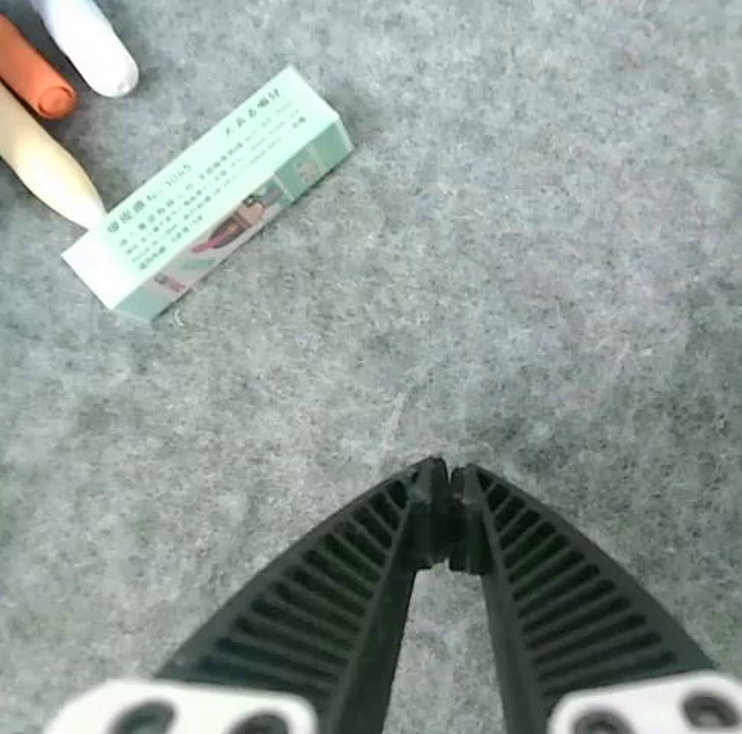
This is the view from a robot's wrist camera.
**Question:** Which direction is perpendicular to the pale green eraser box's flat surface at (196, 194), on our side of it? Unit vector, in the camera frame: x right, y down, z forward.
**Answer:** [-0.20, -0.10, -0.97]

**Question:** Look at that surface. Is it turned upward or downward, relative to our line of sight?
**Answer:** upward

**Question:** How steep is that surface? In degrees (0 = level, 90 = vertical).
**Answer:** 6 deg

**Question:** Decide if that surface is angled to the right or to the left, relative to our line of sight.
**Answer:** to the left

